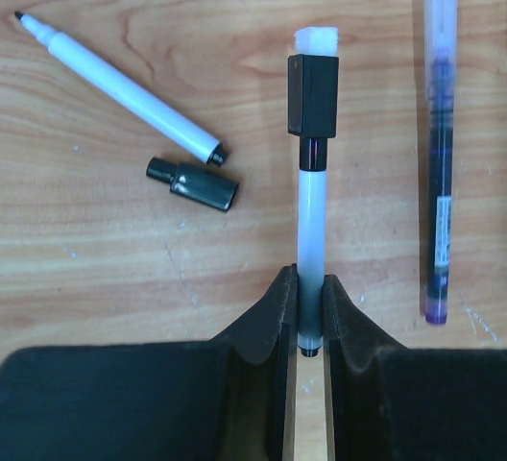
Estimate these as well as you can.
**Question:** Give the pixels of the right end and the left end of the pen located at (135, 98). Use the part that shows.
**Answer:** (225, 160) and (14, 14)

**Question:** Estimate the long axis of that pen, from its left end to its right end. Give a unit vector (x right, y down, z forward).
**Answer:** (0.83, 0.56, 0.03)

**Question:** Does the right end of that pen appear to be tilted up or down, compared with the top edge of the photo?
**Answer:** down

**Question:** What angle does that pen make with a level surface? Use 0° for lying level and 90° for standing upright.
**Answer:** 2 degrees

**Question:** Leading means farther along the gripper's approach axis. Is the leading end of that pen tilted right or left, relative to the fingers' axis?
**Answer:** left

